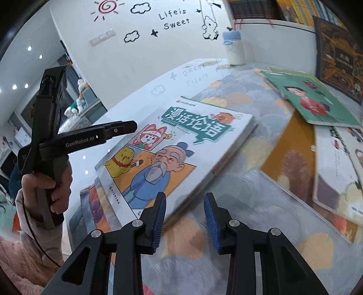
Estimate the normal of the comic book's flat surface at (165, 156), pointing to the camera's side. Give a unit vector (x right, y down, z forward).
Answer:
(-0.33, -0.64, -0.70)
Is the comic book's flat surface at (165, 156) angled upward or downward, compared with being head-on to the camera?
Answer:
up
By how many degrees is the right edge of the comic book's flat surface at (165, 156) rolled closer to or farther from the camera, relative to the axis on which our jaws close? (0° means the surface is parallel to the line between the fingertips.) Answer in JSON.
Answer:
{"direction": "closer", "degrees": 19}
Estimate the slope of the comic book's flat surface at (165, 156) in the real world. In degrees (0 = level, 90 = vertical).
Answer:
3 deg
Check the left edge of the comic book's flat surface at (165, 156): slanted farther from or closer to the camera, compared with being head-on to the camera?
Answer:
farther
